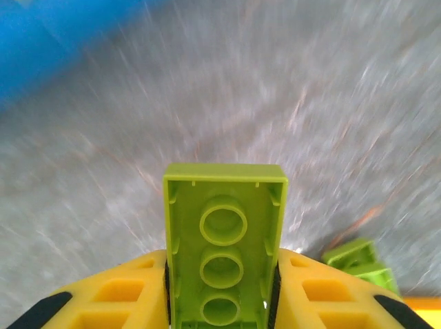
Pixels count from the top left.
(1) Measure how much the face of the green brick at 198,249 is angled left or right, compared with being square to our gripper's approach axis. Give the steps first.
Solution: Normal (right, down, forward): (0.04, 0.26, -0.96)
Fingers: (0.00, -0.44, 0.90)
Result: Right by 3 degrees.
